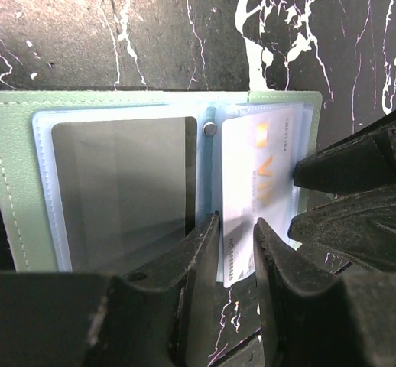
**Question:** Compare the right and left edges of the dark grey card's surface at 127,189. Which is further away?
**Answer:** Right.

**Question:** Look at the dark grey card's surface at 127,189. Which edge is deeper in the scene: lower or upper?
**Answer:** Lower.

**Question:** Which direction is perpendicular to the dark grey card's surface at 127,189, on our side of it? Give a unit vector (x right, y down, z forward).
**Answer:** [0.51, 0.32, -0.80]

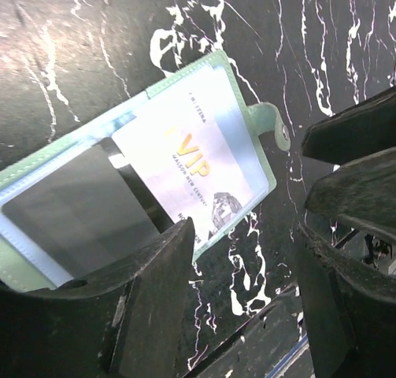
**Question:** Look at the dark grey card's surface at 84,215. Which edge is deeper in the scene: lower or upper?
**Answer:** Lower.

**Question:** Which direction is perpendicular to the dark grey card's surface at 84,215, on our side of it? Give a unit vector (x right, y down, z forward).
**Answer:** [0.54, 0.16, -0.83]

